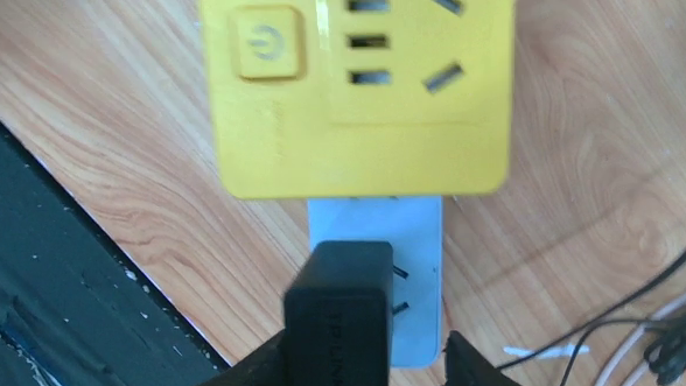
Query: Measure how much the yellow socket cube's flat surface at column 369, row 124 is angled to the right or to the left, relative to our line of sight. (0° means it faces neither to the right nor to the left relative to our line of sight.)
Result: 3° to the left.
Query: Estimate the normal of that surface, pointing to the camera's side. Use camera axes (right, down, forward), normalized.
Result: [-0.10, 0.15, -0.98]
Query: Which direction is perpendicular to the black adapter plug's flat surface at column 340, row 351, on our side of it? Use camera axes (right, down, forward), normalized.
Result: [-0.15, 0.14, -0.98]
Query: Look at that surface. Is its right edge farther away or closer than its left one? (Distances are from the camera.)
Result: Closer.
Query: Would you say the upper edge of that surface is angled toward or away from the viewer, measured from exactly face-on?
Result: Toward the viewer.
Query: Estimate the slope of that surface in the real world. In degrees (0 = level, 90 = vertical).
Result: 1°.
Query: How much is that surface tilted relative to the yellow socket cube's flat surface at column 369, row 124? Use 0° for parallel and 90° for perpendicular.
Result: 3°.
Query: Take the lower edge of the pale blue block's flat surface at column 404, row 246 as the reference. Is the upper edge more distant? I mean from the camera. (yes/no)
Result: No.
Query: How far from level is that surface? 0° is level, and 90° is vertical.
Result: 2°.
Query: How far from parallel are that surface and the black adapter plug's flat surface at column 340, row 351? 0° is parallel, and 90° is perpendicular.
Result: 1°.
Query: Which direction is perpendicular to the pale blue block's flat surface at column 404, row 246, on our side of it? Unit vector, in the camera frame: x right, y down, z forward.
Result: [-0.14, 0.16, -0.98]
